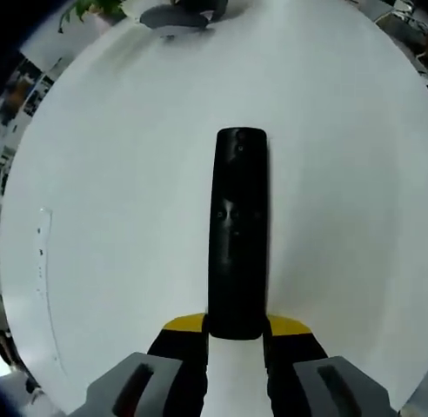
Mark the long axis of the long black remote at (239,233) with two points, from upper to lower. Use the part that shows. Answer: (243,128) and (236,339)
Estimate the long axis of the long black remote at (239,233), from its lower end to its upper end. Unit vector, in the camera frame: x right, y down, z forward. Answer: x=0.05, y=-0.99, z=0.16
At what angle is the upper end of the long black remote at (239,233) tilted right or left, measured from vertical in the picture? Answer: 2° right
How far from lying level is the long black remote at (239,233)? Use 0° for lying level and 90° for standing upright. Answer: 1°
